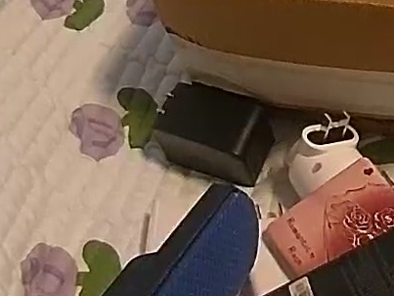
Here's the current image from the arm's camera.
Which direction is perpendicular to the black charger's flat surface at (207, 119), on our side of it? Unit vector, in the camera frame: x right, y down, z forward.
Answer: x=-0.28, y=-0.52, z=-0.81
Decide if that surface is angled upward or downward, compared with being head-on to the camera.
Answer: up
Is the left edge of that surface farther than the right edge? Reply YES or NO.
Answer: YES
